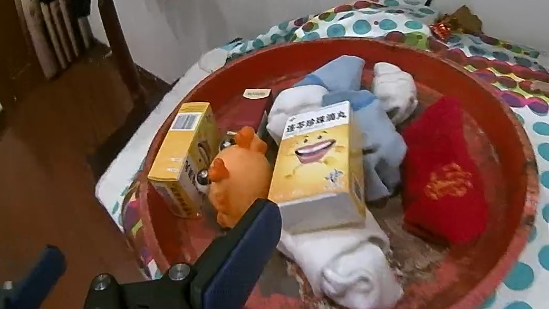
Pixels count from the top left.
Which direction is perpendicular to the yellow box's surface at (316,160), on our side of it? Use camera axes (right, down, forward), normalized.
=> x=-0.43, y=-0.69, z=-0.57
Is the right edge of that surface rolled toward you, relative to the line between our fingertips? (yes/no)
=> Yes.
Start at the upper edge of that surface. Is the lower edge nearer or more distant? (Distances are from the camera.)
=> Nearer.
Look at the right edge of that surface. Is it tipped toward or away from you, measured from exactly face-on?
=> Toward me.
